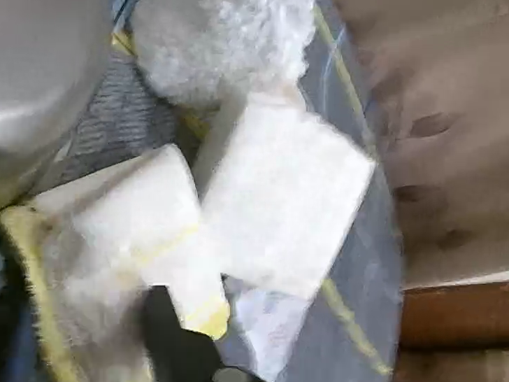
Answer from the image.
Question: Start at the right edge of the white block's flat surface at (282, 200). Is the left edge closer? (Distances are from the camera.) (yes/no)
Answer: yes

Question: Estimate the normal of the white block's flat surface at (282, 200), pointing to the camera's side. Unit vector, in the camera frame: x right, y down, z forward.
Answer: [0.39, 0.15, -0.91]

